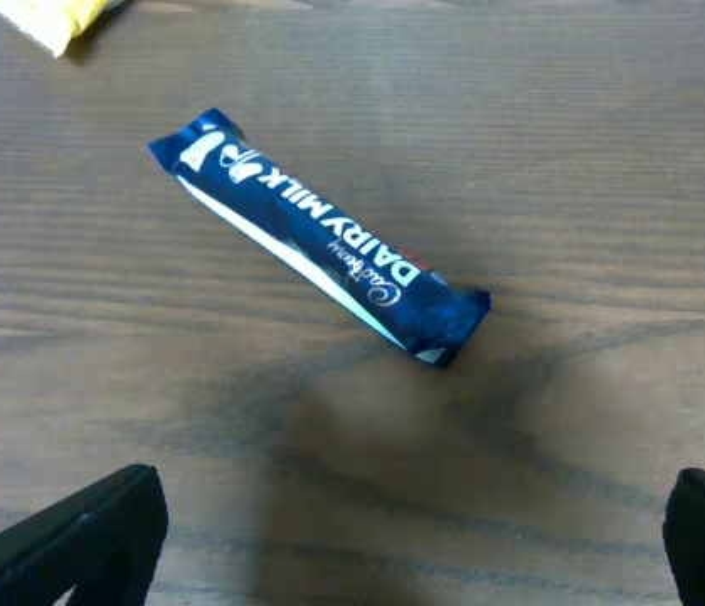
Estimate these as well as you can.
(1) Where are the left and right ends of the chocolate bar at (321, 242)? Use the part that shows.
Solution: (163, 125) and (462, 346)
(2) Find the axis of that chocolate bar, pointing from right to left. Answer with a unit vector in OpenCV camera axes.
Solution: (-0.75, -0.57, 0.32)
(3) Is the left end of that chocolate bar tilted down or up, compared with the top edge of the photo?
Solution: Up
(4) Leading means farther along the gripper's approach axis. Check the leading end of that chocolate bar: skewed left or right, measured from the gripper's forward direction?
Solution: Left
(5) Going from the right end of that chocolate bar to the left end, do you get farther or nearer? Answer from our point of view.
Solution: Farther
